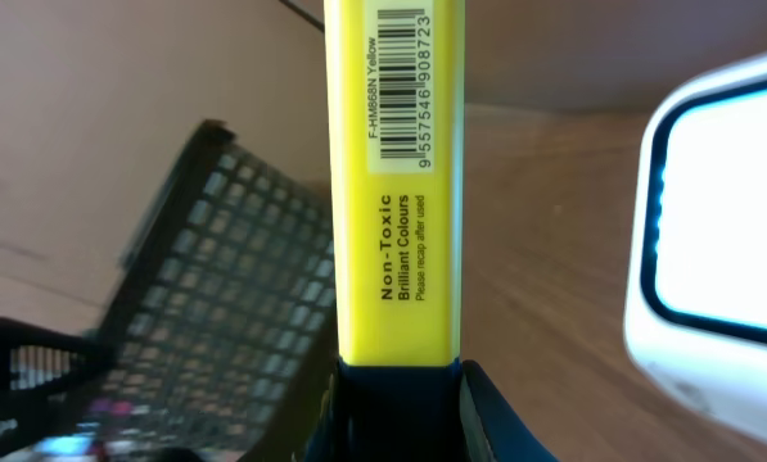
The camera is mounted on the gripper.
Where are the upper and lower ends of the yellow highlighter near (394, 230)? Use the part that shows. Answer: (394, 0) and (394, 460)
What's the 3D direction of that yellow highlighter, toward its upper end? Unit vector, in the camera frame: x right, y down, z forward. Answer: [0.00, -0.99, -0.15]
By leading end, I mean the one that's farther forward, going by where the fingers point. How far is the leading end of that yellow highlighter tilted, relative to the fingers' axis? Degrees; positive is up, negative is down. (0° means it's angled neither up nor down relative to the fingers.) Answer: 74
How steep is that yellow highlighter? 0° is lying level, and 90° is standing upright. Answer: 30°
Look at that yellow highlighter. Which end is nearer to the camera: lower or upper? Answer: upper
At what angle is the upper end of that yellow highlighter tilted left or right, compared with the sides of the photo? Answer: 0°
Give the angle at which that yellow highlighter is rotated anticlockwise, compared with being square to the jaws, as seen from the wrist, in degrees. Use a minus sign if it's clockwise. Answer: 0
